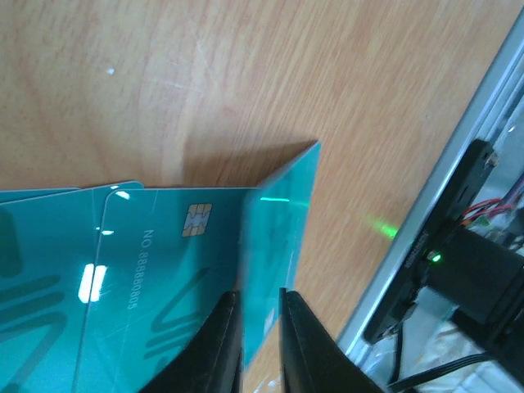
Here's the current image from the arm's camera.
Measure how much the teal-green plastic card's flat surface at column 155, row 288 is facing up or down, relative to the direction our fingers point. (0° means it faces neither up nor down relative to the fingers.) Down by 9°
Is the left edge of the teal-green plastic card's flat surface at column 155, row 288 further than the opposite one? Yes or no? No
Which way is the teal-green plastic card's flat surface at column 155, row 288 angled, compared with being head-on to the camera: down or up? Down
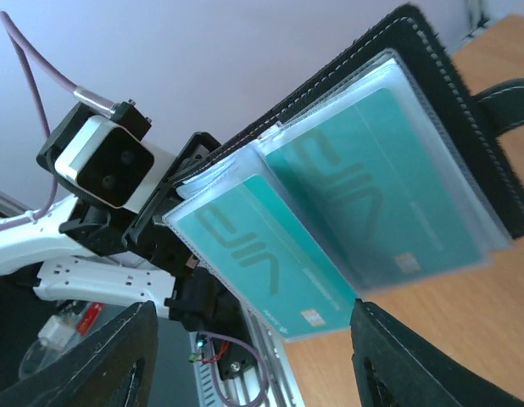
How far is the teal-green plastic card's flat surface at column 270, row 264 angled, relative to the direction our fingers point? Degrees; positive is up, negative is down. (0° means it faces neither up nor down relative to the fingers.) -7
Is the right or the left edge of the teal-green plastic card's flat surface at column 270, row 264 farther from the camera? Left
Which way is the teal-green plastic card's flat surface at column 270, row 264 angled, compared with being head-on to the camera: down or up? Down
